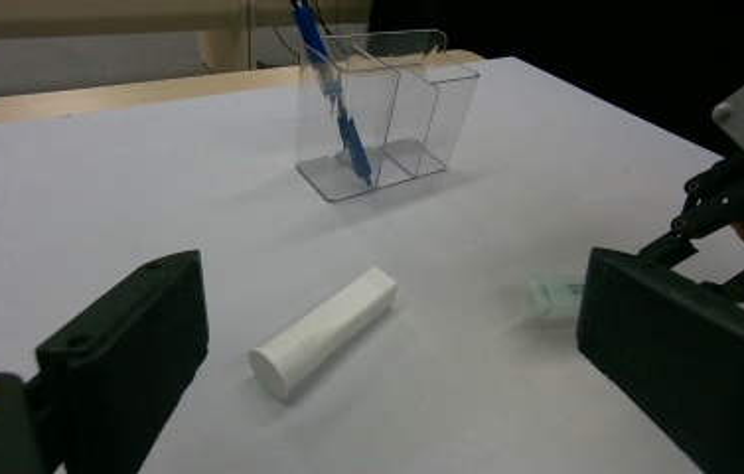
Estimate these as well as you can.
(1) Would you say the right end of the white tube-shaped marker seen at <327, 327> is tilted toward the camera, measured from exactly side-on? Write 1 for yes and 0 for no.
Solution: 0
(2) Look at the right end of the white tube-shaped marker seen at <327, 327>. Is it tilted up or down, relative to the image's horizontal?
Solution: up
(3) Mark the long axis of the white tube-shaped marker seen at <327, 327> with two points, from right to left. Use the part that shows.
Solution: <392, 277> and <259, 381>
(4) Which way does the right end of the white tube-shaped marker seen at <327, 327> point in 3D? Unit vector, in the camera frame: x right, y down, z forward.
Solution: x=0.62, y=-0.40, z=0.68
